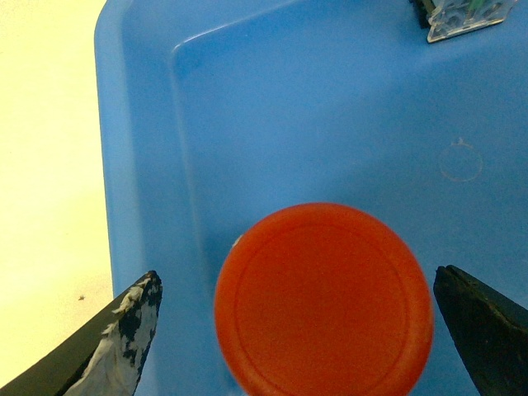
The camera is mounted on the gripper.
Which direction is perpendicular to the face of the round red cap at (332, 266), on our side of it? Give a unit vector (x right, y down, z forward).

[-0.14, -0.21, -0.97]

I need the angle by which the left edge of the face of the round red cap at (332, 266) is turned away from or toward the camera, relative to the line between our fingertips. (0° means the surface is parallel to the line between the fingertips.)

6 degrees away from the camera

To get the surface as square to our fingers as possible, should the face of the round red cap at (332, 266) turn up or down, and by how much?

Turn it 42 degrees down

